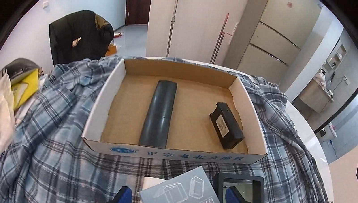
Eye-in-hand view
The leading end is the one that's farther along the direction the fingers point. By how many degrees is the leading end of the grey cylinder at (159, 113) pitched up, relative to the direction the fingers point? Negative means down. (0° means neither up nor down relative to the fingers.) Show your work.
Ends: upper (167, 80); lower (152, 147)
Axis, lower to upper (right, down, forward): x=0.09, y=-0.69, z=0.71
Fingers: x=-0.01, y=0.09, z=1.00
Result: 49
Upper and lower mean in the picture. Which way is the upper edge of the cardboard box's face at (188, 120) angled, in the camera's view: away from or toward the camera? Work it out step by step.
Normal (right, down, forward): x=0.19, y=-0.70, z=-0.69
Result: away
